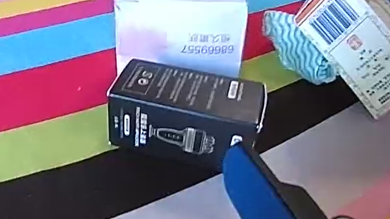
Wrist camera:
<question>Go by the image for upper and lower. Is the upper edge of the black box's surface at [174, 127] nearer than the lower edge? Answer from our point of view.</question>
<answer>yep</answer>
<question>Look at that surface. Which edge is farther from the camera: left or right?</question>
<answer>left</answer>
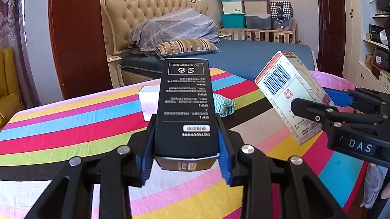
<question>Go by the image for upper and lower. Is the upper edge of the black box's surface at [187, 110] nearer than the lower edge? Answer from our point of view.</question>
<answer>nope</answer>
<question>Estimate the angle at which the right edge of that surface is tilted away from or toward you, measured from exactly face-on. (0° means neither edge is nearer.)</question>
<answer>0°</answer>
